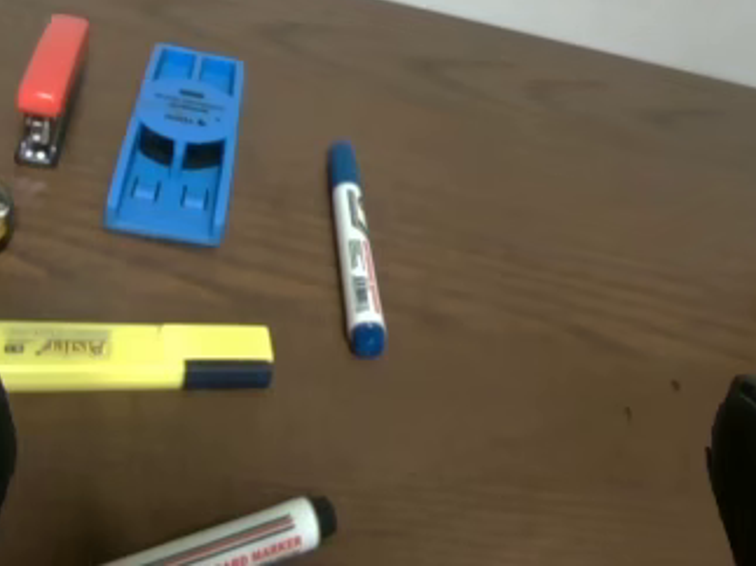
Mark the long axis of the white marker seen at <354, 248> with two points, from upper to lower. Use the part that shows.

<338, 142> and <370, 357>

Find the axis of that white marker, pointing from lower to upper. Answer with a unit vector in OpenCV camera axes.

[-0.13, -0.72, 0.68]

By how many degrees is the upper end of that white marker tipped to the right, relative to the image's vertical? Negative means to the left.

-8

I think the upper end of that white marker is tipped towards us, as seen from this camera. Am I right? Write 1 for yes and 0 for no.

0

